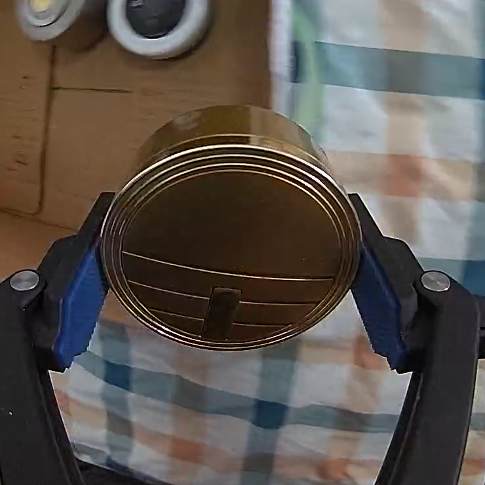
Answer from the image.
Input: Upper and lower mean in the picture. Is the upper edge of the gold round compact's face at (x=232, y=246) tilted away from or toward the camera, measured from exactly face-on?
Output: toward the camera
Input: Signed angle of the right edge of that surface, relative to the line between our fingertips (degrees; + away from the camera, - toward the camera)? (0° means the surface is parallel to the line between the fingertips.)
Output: 0
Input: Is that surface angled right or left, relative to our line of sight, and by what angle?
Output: 1 degree right
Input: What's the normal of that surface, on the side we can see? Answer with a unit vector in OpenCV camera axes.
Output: x=0.04, y=0.49, z=-0.87
